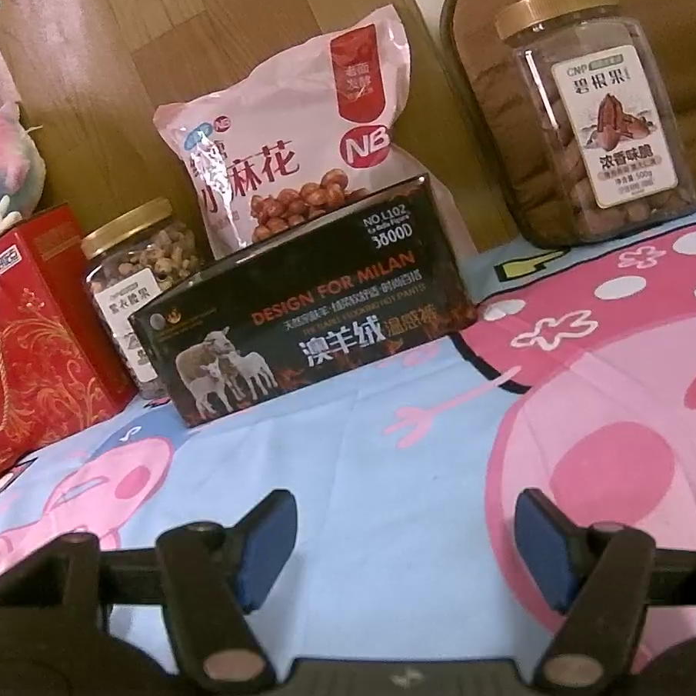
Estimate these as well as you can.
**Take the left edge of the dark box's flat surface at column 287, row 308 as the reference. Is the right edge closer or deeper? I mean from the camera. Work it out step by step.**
Normal (right, down, forward): x=-0.13, y=0.35, z=-0.93
Result: closer

